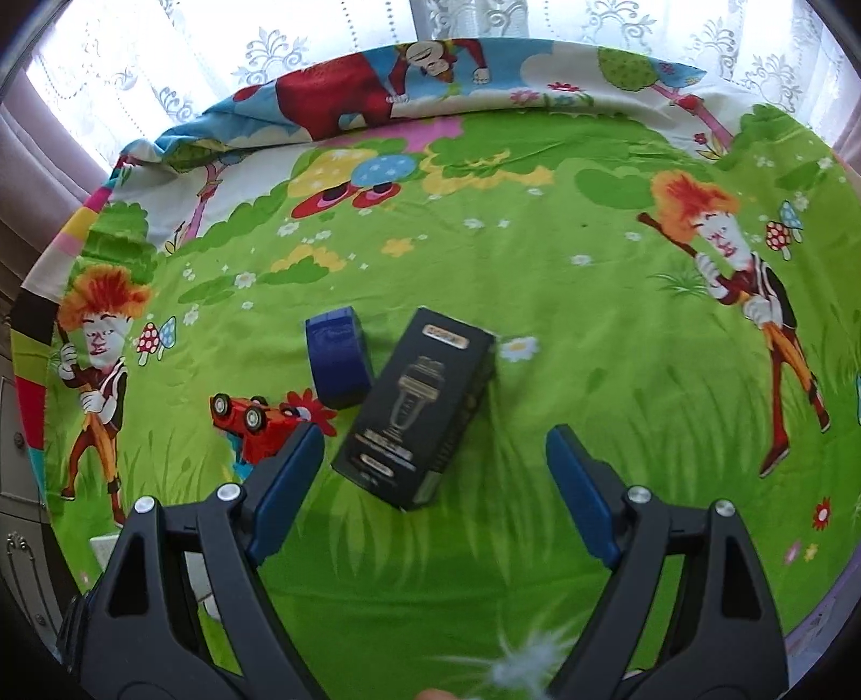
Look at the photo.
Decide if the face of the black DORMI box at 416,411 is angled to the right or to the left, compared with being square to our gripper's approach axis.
Left.
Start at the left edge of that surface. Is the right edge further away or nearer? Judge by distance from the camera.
Nearer.
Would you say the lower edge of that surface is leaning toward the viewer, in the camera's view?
Yes.
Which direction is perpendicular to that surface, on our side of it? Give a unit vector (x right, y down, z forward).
[-0.18, -0.37, -0.91]
